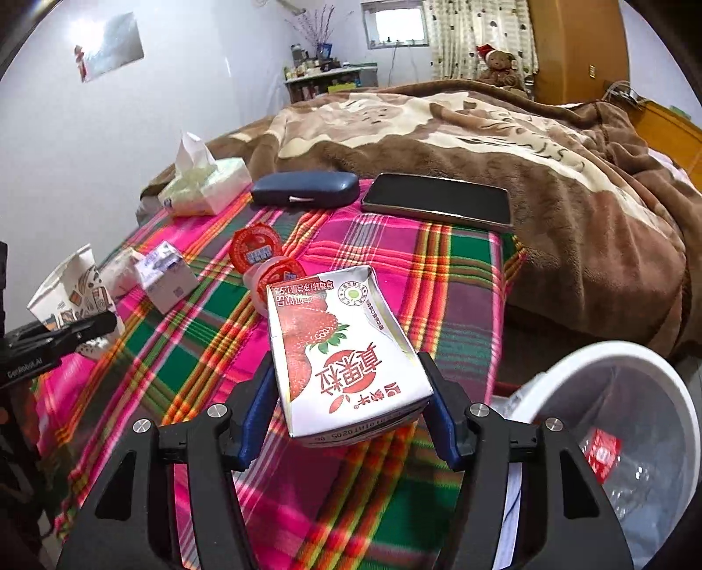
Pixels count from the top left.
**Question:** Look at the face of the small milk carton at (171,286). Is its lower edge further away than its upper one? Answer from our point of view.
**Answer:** Yes.

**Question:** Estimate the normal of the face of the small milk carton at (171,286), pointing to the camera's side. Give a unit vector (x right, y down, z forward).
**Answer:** x=0.75, y=0.36, z=-0.55

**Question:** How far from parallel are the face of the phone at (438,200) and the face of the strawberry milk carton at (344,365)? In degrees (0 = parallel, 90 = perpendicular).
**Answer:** 11 degrees.

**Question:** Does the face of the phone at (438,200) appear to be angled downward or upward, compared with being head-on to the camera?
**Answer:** Upward.

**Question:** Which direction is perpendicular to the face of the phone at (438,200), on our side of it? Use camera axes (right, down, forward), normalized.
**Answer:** x=-0.17, y=-0.62, z=-0.76

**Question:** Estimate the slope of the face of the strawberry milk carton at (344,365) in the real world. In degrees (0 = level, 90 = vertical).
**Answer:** 8 degrees.

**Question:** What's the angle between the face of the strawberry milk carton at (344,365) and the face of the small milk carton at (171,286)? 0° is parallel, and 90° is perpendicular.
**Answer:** 82 degrees.

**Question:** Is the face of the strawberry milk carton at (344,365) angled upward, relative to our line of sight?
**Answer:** Yes.

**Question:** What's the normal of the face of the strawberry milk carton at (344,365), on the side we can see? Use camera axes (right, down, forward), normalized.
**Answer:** x=-0.01, y=-0.70, z=-0.71

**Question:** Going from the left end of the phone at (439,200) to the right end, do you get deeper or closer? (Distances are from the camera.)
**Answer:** Closer.

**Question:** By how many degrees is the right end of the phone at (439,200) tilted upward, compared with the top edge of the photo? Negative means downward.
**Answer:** -10

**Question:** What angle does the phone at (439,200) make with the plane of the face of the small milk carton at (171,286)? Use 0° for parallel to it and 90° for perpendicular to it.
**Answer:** 76 degrees.

